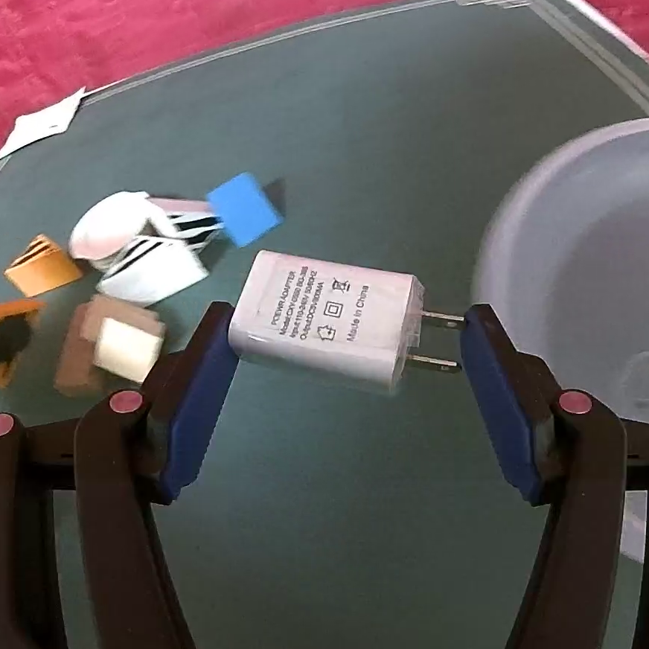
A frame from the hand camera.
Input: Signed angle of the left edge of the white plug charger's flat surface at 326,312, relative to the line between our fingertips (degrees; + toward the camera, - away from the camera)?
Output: -4
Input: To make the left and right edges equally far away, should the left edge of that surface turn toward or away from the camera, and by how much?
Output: turn it 6° toward the camera
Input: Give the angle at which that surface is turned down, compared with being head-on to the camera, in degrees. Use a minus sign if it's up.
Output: -23
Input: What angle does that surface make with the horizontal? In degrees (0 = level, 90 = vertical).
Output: 15°
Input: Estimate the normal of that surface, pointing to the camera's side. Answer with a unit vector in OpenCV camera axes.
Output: [-0.10, -0.37, -0.92]
